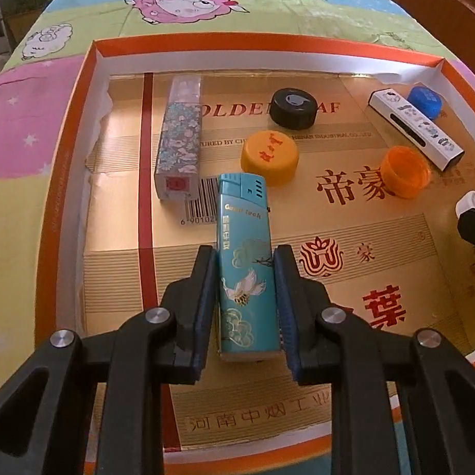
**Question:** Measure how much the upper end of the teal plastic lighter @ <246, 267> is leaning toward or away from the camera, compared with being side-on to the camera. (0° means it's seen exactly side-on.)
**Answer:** away from the camera by 21 degrees

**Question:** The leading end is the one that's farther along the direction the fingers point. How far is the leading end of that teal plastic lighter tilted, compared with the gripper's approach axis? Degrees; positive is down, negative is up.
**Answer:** -38

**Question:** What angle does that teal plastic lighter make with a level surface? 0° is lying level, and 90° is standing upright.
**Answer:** 2 degrees

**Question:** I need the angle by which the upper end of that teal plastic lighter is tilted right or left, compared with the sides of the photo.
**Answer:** left by 4 degrees

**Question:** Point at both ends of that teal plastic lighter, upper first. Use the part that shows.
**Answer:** <240, 172> and <252, 360>

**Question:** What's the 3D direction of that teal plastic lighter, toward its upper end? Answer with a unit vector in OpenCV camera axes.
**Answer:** x=-0.04, y=-0.91, z=0.42

